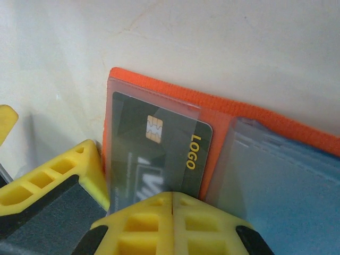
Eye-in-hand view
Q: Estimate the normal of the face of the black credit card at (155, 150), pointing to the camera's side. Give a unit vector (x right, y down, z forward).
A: (-0.57, 0.20, -0.79)
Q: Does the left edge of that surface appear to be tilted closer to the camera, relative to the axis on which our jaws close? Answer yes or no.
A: No.
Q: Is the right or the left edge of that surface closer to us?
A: Right.
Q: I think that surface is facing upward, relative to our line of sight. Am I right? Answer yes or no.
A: No.
